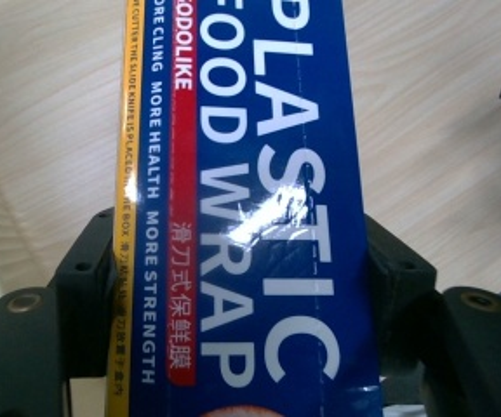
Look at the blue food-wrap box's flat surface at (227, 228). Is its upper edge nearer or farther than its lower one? farther
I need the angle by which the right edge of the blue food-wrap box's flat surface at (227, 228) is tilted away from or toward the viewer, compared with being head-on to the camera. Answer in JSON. {"direction": "away", "degrees": 8}
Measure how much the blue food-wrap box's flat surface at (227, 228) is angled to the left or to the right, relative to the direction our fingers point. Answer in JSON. {"direction": "right", "degrees": 3}
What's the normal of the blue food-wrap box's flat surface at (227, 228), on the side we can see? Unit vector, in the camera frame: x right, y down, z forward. [0.19, -0.27, -0.94]
